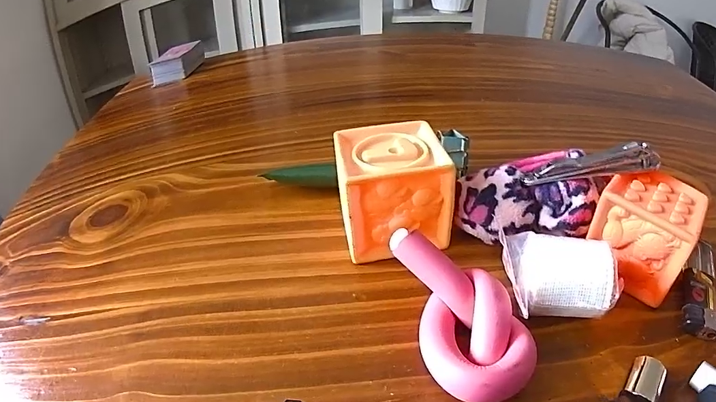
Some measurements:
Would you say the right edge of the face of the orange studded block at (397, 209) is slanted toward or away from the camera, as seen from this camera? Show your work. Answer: Normal (right, down, forward): (0.12, 0.49, -0.86)
Result: away
